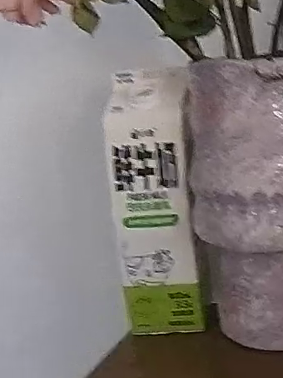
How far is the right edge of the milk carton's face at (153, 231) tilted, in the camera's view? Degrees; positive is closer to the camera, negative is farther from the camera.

14

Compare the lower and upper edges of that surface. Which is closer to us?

upper

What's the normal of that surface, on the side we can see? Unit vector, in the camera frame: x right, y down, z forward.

x=-0.25, y=0.23, z=-0.94

